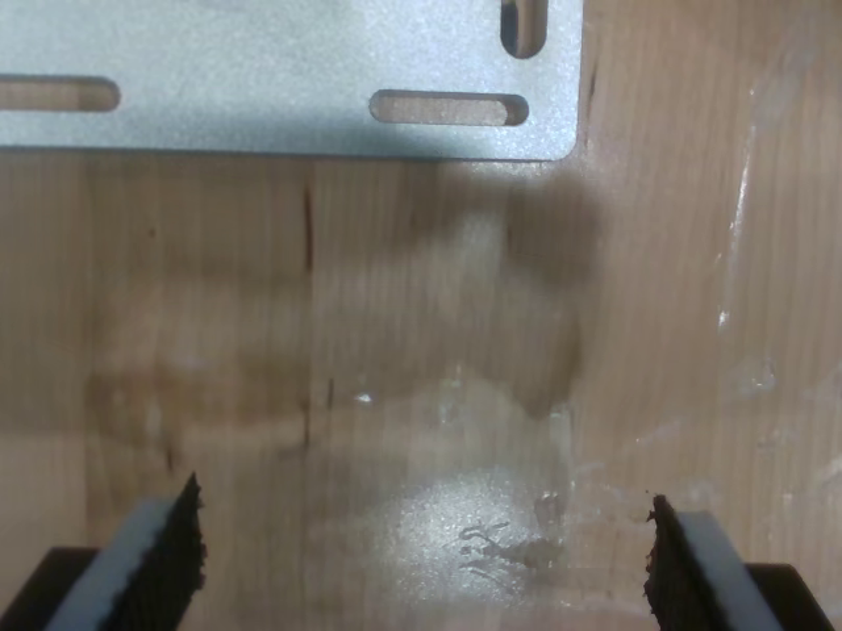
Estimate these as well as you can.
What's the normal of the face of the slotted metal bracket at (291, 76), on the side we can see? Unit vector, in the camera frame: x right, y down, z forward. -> (0.13, 0.20, -0.97)
